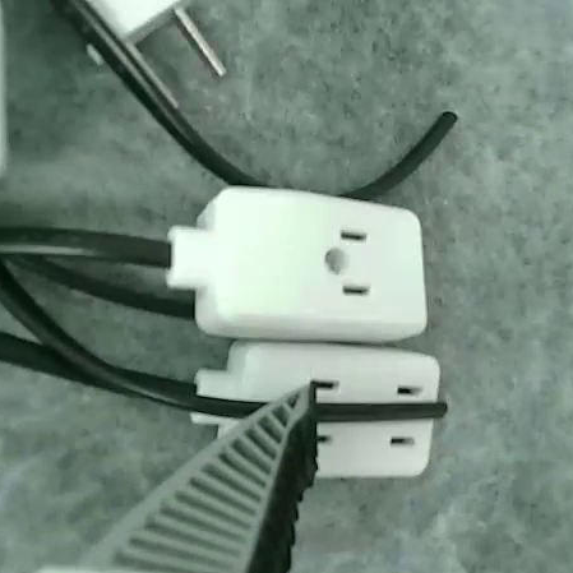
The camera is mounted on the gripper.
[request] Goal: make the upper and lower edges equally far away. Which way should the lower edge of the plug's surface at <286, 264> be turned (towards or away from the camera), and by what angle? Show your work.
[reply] Normal (right, down, forward): (0.31, -0.07, -0.95)
Result: turn it 7° away from the camera
